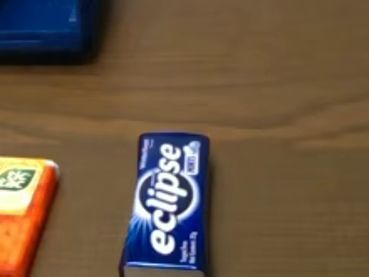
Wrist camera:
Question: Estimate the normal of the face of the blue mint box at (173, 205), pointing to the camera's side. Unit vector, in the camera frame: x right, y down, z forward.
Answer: x=-0.02, y=-0.68, z=-0.73

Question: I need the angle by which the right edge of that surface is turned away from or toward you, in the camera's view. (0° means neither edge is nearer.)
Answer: 2° toward.

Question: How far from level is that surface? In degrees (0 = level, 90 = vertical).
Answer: 1°.

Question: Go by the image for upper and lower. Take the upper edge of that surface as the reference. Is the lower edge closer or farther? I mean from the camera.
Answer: Closer.

